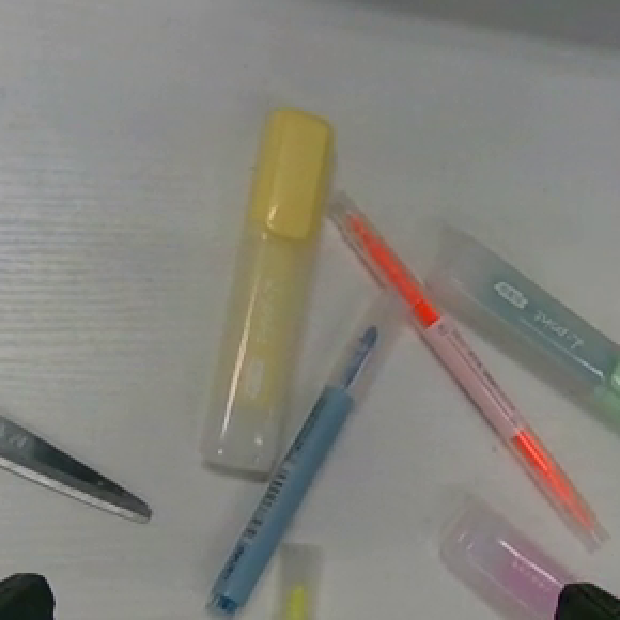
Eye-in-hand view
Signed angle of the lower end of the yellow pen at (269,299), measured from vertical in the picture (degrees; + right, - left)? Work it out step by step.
Ends: lower (233,471); upper (309,113)
Result: -12

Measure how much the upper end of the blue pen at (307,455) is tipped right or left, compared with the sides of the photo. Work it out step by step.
Ends: upper (397,296); lower (218,613)
Result: 29 deg right.

